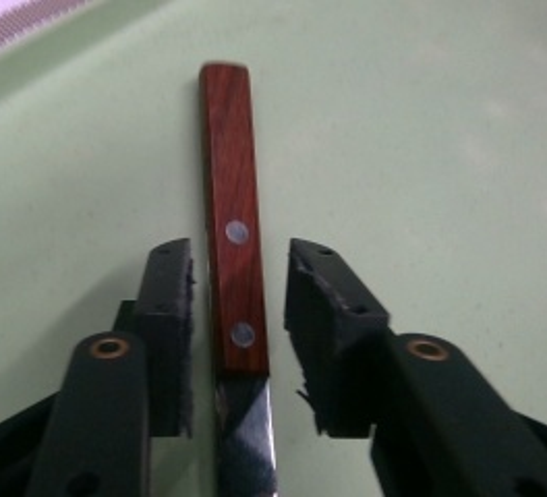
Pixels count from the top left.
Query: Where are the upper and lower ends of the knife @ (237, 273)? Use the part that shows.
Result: (225, 62) and (249, 496)
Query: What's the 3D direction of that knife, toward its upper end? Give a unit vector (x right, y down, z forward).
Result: [-0.08, -0.92, 0.38]
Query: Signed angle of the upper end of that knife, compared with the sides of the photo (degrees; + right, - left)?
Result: -3
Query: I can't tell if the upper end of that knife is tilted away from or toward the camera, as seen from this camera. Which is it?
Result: Away.
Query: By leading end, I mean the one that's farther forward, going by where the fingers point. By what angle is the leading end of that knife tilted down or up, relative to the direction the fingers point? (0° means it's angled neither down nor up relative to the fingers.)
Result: 49 deg up.
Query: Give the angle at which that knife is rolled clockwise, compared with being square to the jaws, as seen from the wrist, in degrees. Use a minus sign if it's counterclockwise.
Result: -2
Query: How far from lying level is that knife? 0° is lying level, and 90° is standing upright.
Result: 2 deg.
